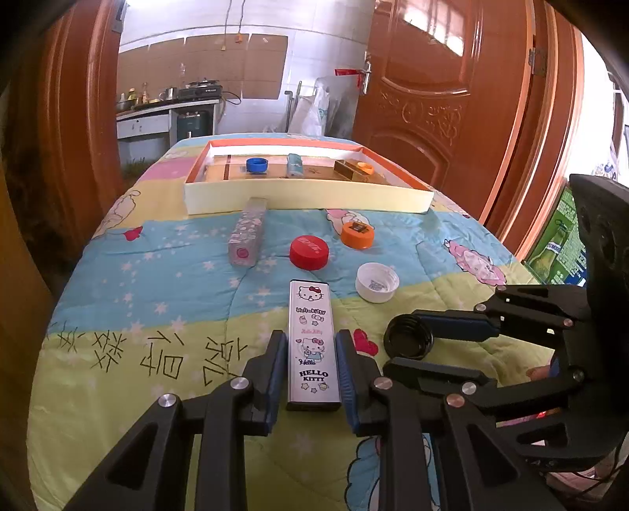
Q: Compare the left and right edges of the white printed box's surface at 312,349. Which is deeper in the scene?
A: the right edge
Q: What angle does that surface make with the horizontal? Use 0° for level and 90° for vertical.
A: 5 deg
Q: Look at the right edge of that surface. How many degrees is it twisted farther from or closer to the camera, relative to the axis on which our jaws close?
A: 9 deg farther from the camera
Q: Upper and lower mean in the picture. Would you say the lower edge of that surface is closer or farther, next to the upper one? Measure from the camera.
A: closer
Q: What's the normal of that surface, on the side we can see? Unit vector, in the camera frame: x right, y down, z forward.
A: x=0.18, y=-0.73, z=-0.65
